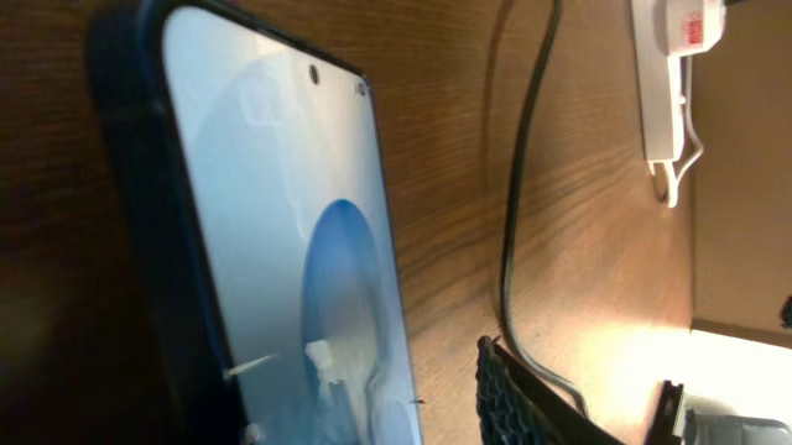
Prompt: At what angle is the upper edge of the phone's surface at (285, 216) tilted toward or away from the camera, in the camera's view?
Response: Away by 4 deg

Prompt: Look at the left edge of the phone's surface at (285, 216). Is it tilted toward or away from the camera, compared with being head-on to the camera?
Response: Toward

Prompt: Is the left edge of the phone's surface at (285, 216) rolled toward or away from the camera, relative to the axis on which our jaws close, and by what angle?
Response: Toward by 62 deg

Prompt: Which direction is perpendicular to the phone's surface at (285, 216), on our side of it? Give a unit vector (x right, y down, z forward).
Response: (0.88, -0.04, -0.47)

